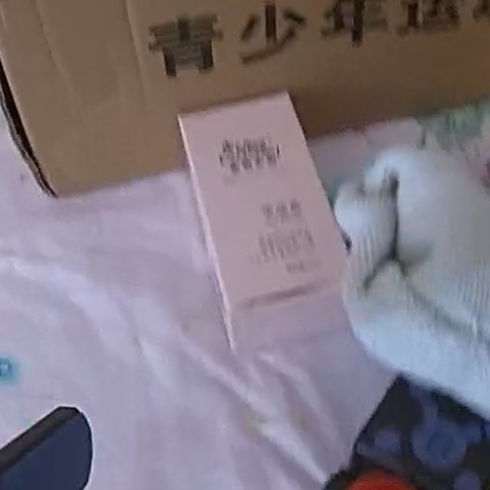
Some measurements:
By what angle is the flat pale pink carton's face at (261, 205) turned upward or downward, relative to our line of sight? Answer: 39 deg up
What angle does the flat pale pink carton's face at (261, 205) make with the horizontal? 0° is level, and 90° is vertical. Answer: 1 deg
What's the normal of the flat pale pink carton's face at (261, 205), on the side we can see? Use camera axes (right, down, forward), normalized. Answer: (-0.04, -0.58, -0.81)
